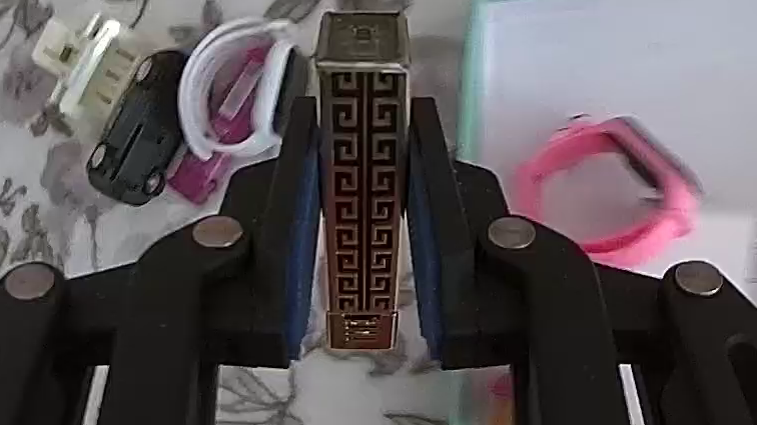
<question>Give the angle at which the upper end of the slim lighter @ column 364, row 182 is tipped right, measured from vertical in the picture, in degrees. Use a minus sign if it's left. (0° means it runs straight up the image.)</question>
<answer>-1</answer>
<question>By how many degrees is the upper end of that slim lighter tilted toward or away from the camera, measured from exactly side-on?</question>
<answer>Toward by 41 deg</answer>
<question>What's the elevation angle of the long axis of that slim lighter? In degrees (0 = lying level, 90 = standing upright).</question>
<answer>43 deg</answer>
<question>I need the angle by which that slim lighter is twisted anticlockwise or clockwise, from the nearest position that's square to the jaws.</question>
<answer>Anticlockwise by 1 deg</answer>
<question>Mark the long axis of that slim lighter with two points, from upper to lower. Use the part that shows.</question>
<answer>column 361, row 11 and column 366, row 352</answer>
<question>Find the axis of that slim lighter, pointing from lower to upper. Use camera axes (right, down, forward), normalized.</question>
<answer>x=0.00, y=-0.76, z=-0.65</answer>
